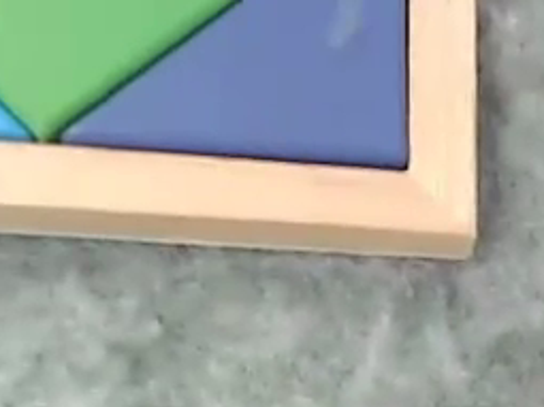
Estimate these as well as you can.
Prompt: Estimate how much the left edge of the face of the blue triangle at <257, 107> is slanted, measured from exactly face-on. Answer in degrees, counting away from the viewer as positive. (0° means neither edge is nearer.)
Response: 5

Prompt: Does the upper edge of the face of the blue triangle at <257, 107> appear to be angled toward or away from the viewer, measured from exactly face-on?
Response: away from the viewer

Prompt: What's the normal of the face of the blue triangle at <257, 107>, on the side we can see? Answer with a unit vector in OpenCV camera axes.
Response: [-0.07, -0.45, -0.89]

